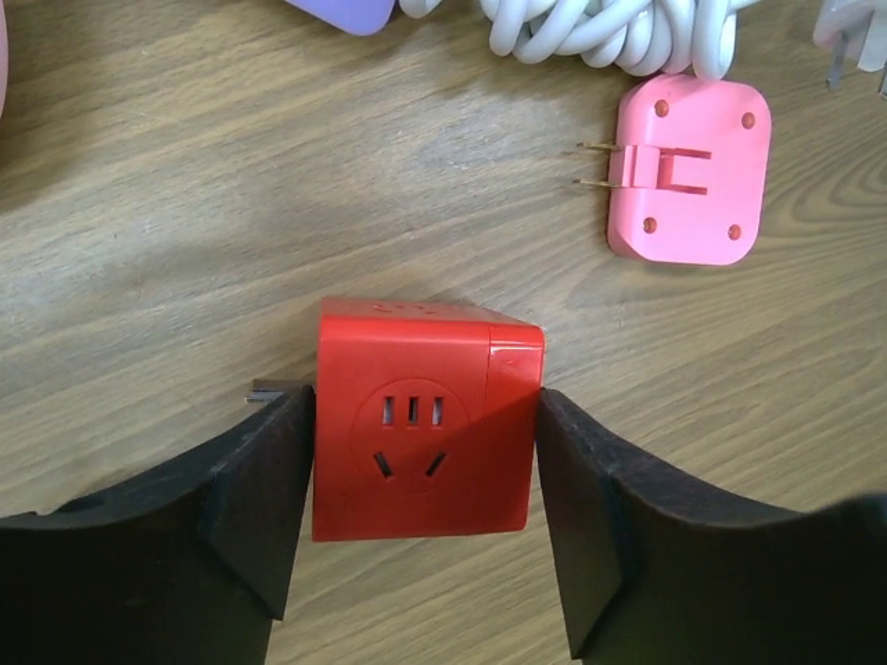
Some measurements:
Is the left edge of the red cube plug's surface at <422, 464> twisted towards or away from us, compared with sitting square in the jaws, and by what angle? 12 deg towards us
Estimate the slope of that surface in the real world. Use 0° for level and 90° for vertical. 2 deg
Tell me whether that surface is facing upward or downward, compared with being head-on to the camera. downward
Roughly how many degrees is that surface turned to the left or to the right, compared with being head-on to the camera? 11 deg to the right
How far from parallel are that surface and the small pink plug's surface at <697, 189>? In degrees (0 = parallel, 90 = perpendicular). 1 deg
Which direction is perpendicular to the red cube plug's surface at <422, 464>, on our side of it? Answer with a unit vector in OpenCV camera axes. (0.20, 0.17, -0.96)
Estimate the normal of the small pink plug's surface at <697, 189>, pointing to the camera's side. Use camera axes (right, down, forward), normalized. (0.19, 0.15, -0.97)
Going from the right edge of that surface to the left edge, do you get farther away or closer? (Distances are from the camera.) closer
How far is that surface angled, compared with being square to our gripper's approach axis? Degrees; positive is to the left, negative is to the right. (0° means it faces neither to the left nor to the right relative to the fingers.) -15
